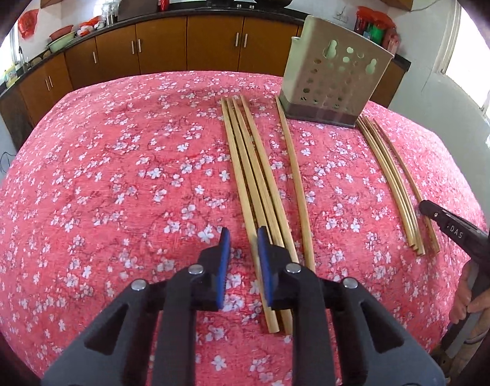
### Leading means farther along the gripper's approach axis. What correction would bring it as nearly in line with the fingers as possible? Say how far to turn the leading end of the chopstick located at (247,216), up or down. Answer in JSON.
{"turn": "down", "degrees": 41}

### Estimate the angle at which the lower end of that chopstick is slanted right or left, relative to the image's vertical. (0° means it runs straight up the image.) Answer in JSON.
{"direction": "right", "degrees": 12}

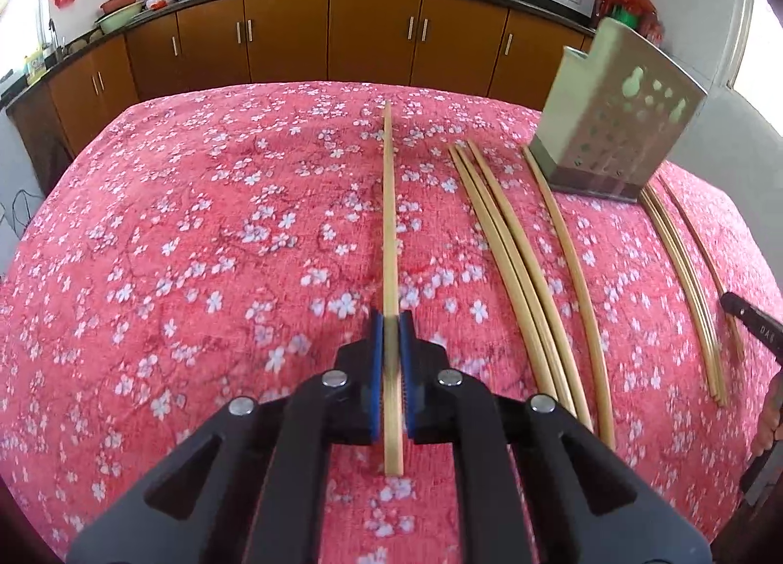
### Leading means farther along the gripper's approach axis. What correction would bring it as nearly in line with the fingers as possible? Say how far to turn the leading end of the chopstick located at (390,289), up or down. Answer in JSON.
{"turn": "down", "degrees": 36}

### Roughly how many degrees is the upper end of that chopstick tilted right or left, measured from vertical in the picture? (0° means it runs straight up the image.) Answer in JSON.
{"direction": "left", "degrees": 1}

